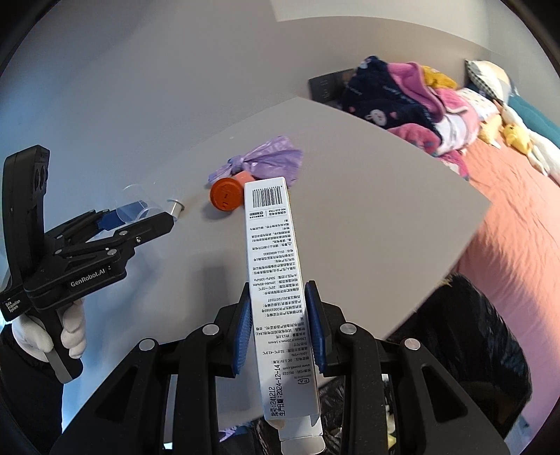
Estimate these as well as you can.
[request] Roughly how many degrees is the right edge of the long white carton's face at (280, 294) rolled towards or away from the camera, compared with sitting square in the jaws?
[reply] towards by 5°
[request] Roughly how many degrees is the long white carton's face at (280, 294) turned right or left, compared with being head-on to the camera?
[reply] left by 4°
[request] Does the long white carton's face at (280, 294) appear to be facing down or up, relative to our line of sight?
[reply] up
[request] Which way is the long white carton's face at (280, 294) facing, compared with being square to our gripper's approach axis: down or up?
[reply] up
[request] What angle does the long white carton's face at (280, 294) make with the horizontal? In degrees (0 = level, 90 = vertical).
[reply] 11°
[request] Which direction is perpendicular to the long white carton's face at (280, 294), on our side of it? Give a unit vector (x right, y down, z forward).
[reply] [-0.08, -0.49, -0.87]
